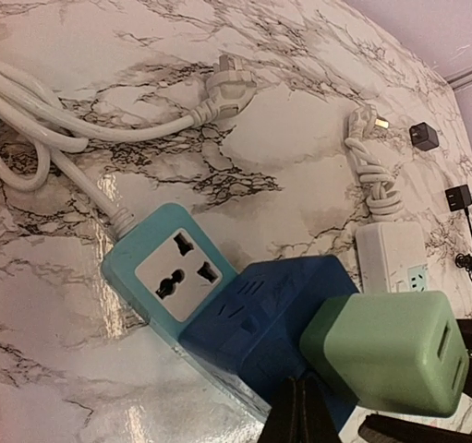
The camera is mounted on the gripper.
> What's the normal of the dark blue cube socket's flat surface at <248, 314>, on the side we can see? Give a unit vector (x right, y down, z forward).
x=-0.58, y=-0.78, z=-0.22
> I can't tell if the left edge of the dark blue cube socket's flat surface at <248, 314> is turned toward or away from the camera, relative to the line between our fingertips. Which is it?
Away.
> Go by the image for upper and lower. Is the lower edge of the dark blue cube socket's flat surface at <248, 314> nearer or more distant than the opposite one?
Nearer.
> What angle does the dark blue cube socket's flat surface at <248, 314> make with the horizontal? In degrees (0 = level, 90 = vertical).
86 degrees.
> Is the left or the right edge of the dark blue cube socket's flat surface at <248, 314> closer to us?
Right.
